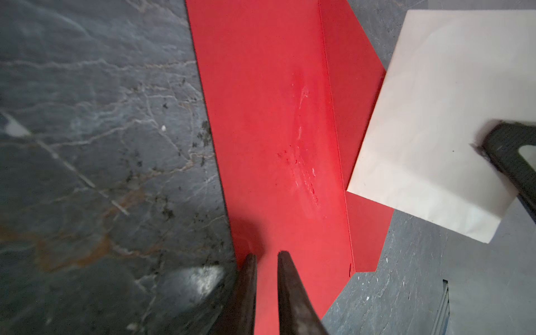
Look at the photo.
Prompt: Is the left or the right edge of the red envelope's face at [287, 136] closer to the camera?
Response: left

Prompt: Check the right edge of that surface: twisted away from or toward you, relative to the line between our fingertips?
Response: away

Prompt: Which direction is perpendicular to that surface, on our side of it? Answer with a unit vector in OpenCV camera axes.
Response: x=0.63, y=0.00, z=-0.77

